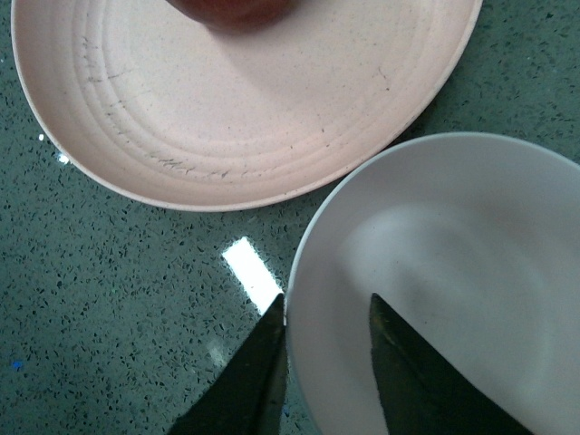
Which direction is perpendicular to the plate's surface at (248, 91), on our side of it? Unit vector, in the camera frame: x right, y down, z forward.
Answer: x=-0.17, y=-0.18, z=-0.97
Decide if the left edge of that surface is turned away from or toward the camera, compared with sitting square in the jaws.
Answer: Away from the camera.
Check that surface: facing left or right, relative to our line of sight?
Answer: Left.
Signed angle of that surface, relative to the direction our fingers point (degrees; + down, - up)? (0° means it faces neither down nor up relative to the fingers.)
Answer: -40
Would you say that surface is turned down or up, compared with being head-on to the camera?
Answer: Up.
